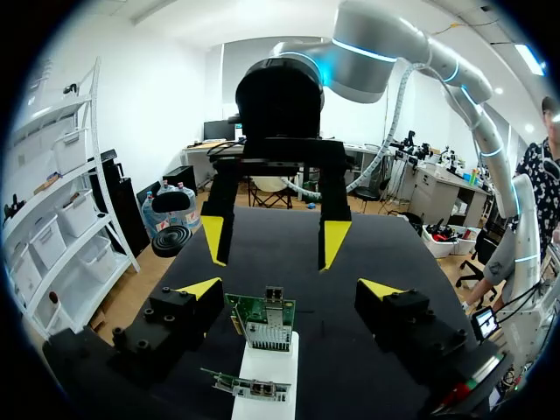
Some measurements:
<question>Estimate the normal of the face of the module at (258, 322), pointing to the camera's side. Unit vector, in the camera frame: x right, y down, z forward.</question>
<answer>(-0.09, 0.39, -0.92)</answer>
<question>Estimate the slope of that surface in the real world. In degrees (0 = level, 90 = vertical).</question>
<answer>85 deg</answer>
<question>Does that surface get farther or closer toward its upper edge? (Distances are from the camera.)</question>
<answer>closer</answer>
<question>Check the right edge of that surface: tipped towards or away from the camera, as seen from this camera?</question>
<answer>towards</answer>
